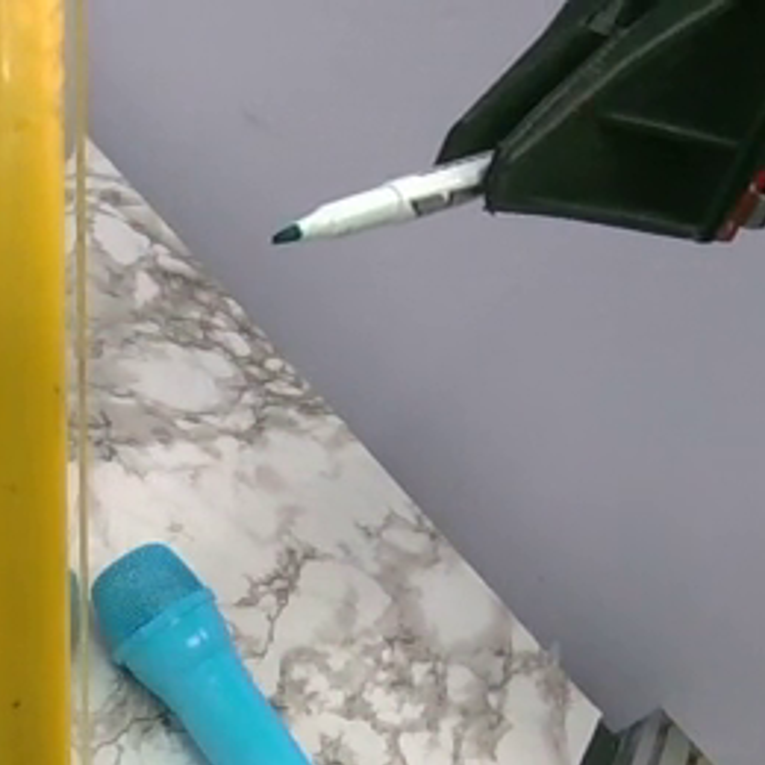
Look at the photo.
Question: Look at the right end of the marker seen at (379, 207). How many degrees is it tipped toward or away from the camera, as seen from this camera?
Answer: away from the camera by 40 degrees

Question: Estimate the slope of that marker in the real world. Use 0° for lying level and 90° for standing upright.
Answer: 28 degrees

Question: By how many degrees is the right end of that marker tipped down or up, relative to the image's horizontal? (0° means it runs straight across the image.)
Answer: up by 16 degrees

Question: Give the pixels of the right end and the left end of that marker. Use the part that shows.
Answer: (493, 174) and (271, 239)

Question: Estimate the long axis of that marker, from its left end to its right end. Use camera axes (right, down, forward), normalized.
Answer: x=0.75, y=-0.25, z=0.61

